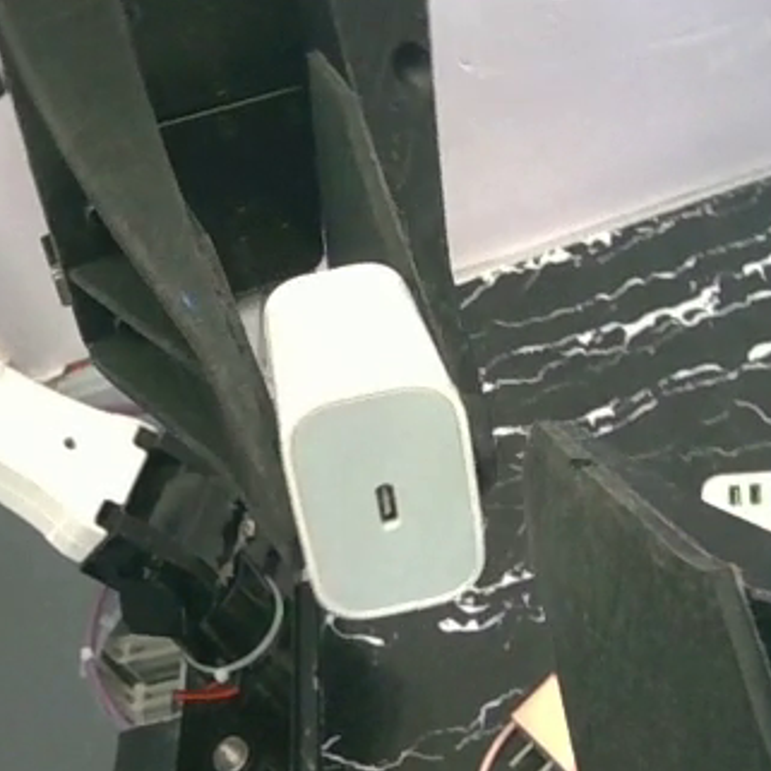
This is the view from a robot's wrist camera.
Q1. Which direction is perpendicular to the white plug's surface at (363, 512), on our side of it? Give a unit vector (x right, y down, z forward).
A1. [0.14, 0.49, -0.86]

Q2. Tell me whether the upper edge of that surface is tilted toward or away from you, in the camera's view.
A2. toward

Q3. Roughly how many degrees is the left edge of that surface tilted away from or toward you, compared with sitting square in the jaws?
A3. 2 deg toward

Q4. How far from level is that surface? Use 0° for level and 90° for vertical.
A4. 78 deg

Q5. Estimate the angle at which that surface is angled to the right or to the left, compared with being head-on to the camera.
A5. 9 deg right

